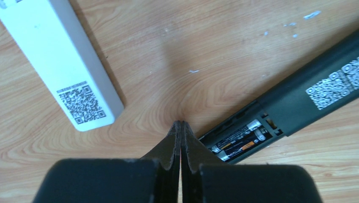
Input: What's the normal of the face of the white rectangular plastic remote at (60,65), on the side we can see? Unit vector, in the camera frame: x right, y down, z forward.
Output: [-0.06, 0.41, -0.91]
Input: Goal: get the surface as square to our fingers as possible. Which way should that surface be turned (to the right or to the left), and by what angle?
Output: Turn it 3 deg right
